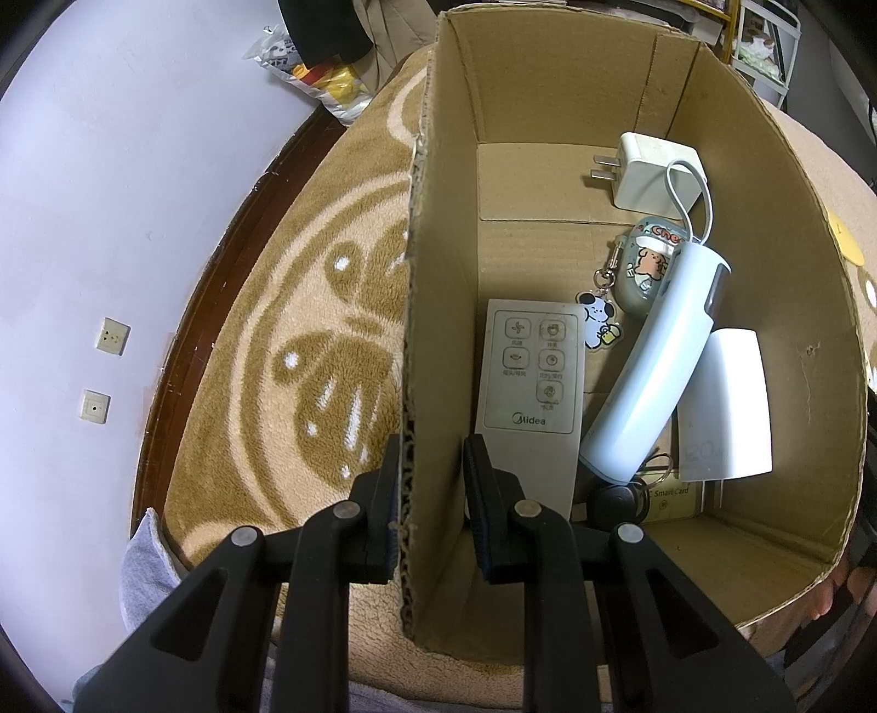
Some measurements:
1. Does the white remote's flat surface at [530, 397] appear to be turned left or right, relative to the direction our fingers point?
Left
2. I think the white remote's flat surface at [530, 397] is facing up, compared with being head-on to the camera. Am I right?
Yes
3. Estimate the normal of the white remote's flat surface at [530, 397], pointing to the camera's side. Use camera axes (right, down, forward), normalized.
(-0.21, -0.26, -0.94)
